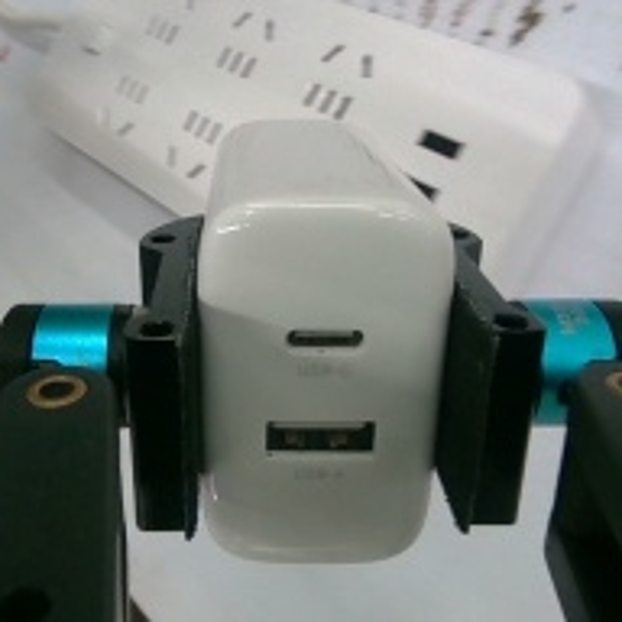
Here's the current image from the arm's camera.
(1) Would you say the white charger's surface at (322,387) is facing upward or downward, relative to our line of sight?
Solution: downward
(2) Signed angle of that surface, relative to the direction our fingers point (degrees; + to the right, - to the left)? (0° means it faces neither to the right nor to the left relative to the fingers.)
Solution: 0
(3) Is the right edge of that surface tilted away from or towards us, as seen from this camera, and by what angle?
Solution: 8° away from us
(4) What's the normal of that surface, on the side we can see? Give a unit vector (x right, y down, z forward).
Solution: x=0.11, y=0.39, z=-0.91
